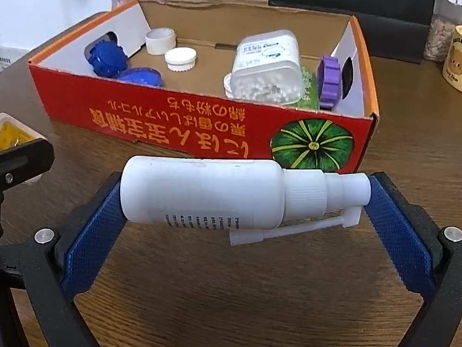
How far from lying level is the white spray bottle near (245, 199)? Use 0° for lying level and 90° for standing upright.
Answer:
9 degrees.
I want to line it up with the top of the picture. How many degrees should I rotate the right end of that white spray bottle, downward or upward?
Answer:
Turn it 3 degrees upward.
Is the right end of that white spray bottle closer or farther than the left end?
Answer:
Farther.
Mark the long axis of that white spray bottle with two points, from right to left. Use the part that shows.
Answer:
(370, 199) and (120, 186)
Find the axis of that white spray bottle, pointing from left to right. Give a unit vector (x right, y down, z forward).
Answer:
(0.99, 0.07, 0.11)
